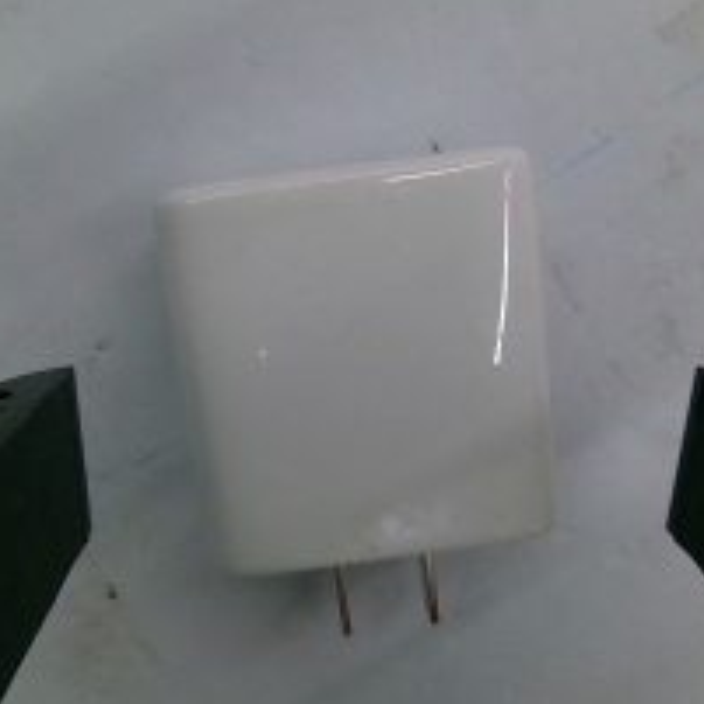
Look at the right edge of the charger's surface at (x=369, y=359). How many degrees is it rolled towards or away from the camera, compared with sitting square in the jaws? 0 degrees
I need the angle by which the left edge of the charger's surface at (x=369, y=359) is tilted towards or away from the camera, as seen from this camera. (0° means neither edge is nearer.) towards by 4 degrees
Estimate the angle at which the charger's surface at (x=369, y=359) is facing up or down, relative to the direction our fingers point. up by 7 degrees
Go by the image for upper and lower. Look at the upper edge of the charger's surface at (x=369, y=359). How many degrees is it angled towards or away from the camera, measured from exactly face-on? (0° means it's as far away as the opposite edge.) towards by 7 degrees
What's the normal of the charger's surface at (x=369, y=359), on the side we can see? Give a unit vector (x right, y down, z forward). [0.05, 0.11, -0.99]
